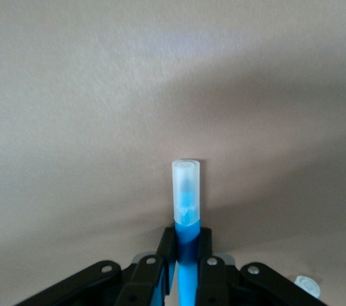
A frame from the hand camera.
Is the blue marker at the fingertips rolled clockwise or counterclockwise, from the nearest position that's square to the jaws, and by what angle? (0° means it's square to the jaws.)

clockwise by 1°

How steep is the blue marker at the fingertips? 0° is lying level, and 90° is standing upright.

5°

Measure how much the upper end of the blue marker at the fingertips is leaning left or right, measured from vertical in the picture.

0°

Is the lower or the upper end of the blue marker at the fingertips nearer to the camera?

upper

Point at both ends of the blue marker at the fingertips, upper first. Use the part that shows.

(187,159) and (188,305)

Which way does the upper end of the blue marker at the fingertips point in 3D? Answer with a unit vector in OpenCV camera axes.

x=-0.02, y=-0.98, z=-0.19

